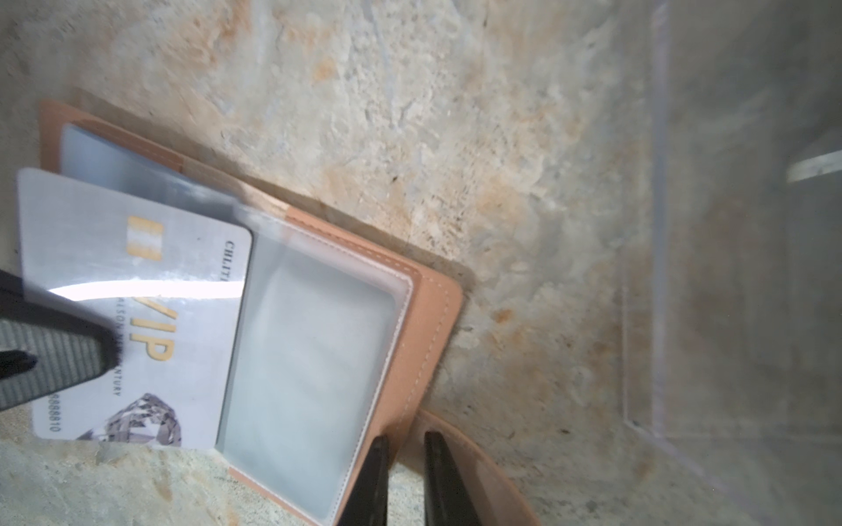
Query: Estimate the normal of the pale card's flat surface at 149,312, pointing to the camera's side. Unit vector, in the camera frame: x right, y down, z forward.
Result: (0.19, 0.27, -0.94)
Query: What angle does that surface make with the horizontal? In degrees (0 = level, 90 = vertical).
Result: 25 degrees
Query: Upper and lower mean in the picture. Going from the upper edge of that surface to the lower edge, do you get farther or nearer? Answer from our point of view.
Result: Farther
